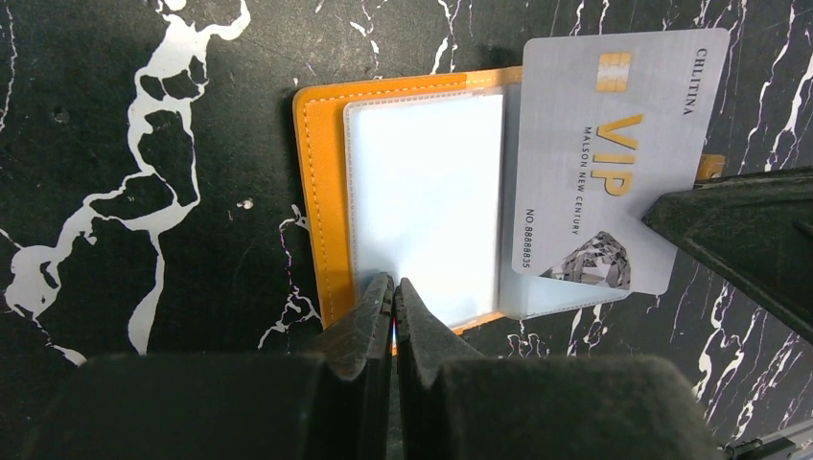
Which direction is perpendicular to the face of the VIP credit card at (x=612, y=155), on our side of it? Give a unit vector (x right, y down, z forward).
[-0.35, 0.41, -0.84]
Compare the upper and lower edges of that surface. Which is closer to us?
Upper
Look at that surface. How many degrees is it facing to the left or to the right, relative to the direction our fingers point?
Left by 23°
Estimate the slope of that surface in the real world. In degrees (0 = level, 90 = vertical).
47°
